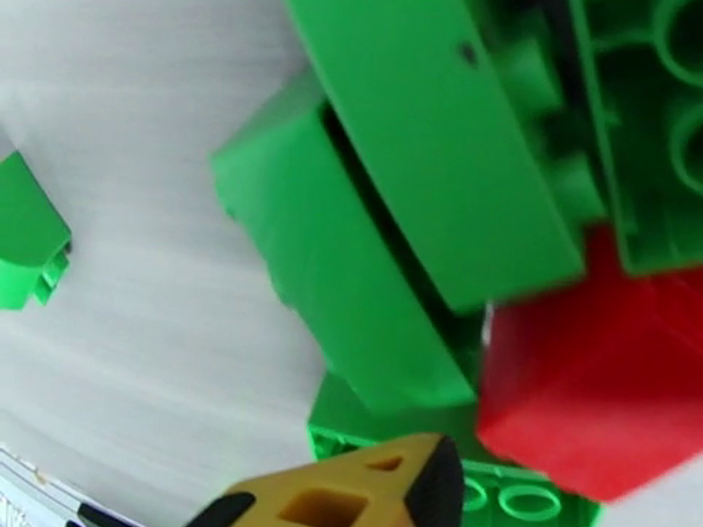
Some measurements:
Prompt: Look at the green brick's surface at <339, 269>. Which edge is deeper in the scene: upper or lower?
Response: Lower

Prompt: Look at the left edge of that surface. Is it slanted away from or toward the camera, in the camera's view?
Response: Away

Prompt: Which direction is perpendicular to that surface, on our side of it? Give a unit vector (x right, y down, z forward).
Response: [-0.30, 0.57, -0.77]

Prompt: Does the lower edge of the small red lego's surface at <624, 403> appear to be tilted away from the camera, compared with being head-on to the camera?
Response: Yes

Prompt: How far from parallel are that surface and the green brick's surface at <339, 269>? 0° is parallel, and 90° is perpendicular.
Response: 1 degree

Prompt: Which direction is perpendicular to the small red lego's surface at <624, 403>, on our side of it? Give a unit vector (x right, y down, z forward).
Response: [-0.29, 0.57, -0.77]

